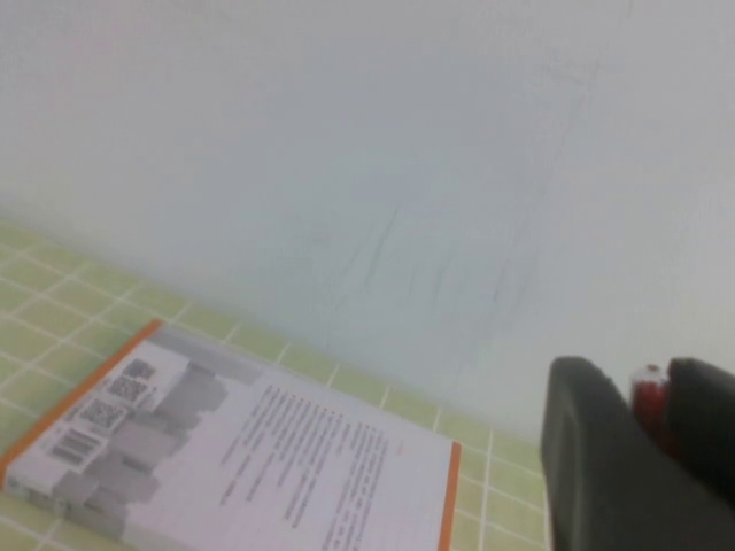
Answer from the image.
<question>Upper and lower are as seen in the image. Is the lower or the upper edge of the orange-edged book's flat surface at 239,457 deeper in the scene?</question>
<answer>Upper.</answer>
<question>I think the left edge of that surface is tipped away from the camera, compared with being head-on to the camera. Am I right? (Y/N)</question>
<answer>N</answer>
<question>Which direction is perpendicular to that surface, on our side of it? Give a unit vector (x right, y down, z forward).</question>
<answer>(0.31, -0.86, -0.42)</answer>
